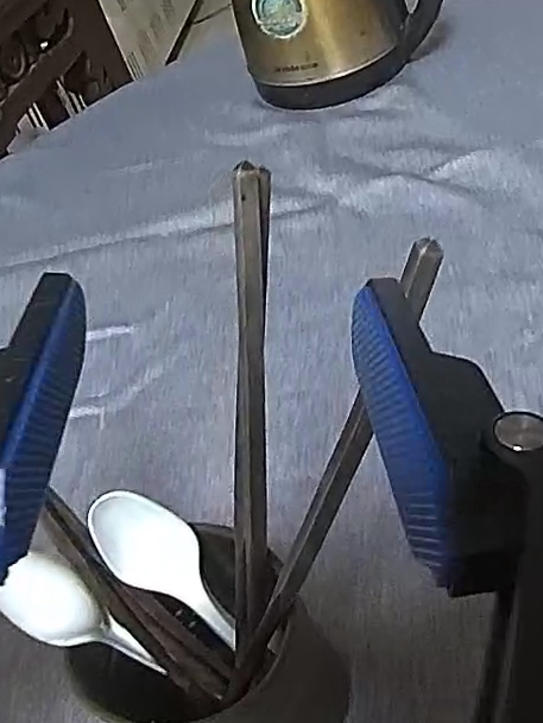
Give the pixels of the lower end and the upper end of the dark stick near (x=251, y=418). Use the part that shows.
(x=249, y=669) and (x=250, y=163)

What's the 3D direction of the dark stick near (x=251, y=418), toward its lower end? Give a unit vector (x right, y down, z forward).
(0.00, 0.94, 0.34)

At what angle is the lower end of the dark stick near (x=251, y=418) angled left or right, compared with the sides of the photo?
0°

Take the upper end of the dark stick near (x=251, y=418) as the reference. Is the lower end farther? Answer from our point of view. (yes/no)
Yes

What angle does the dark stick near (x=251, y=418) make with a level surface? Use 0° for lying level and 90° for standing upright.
58°

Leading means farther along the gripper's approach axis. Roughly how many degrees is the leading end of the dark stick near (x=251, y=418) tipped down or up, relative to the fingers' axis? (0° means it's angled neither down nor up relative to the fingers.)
75° up

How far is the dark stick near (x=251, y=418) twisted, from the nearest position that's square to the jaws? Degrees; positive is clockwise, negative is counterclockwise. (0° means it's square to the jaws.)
-1

